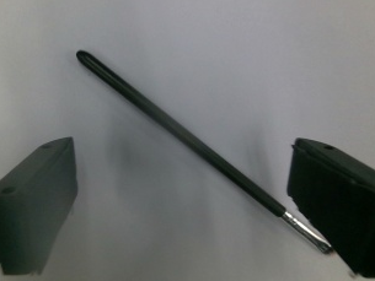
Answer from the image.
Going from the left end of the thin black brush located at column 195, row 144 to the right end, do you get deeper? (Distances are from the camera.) Yes.
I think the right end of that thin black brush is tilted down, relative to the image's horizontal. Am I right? Yes.
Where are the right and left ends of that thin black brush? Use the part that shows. column 332, row 251 and column 77, row 52
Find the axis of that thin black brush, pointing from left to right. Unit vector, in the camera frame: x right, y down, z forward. [0.77, 0.60, 0.22]
